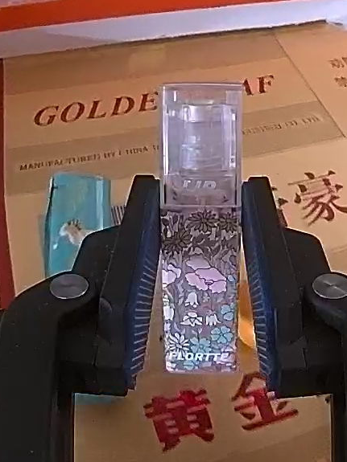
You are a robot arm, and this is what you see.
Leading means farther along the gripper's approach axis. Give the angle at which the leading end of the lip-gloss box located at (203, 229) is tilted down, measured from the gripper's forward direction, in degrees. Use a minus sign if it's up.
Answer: -45
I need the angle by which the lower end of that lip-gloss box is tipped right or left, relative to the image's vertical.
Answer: 1 degree left
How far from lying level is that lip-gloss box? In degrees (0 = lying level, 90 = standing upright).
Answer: 18 degrees
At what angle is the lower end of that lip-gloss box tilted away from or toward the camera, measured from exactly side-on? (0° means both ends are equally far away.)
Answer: 12 degrees toward
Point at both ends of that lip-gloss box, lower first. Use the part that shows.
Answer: (201, 374) and (205, 82)
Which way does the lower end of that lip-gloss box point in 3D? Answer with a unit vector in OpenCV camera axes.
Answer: x=-0.03, y=0.98, z=-0.18
